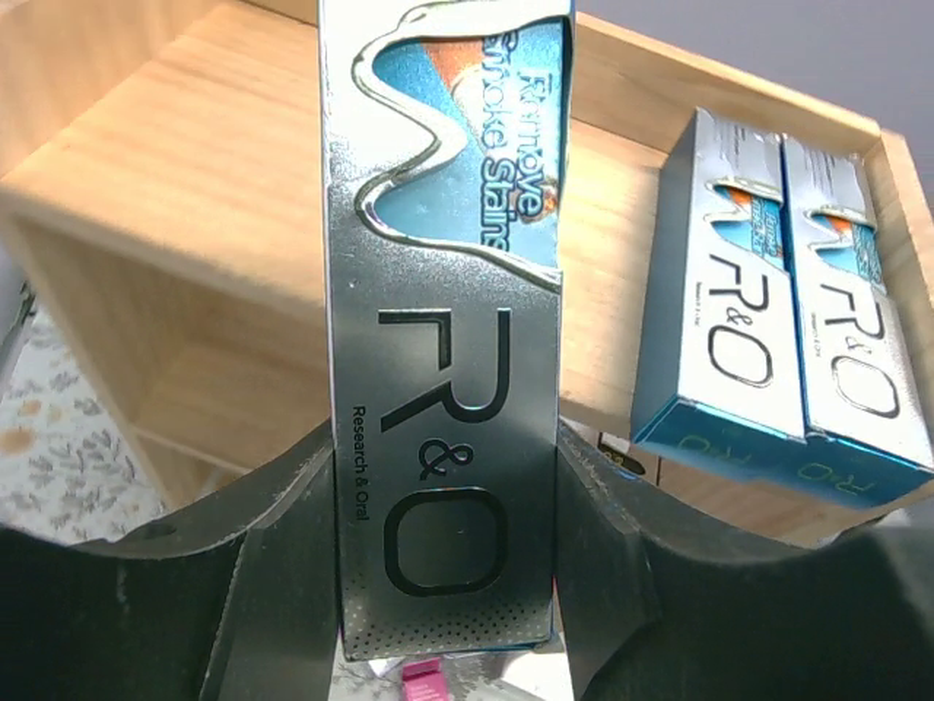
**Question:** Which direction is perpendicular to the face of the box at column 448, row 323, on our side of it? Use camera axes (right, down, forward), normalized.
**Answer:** [0.11, 0.11, -0.99]

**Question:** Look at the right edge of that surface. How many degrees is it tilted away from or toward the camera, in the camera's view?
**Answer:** 5 deg away

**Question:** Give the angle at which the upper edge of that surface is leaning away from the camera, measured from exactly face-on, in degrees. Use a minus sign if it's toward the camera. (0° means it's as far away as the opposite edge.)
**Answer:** -3

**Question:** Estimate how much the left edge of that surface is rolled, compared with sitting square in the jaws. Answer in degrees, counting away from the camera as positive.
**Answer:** -6

